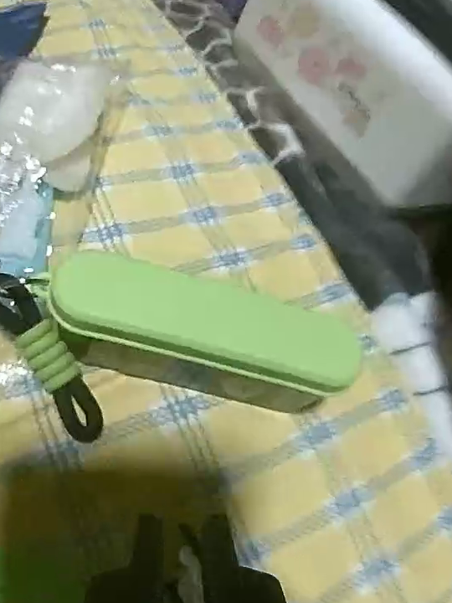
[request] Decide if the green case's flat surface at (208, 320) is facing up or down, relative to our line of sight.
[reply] Up.
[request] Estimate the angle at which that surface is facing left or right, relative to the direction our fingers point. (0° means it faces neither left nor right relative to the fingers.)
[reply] 14° right.
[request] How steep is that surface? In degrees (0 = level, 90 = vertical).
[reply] 3°.
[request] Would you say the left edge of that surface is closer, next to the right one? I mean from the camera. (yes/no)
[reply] Yes.
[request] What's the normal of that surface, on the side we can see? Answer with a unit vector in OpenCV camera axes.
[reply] x=0.29, y=-0.47, z=-0.83
